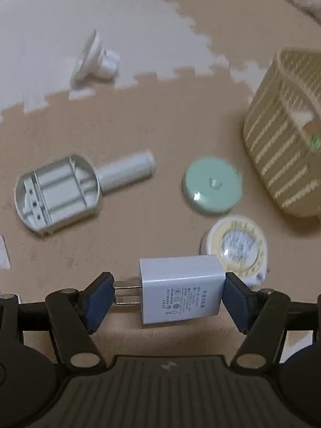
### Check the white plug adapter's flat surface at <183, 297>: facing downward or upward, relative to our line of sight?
Down.

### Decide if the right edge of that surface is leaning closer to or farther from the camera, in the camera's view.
Farther.

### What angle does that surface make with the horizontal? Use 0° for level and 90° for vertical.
41°.

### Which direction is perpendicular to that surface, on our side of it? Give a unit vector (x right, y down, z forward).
[0.10, 0.35, -0.93]

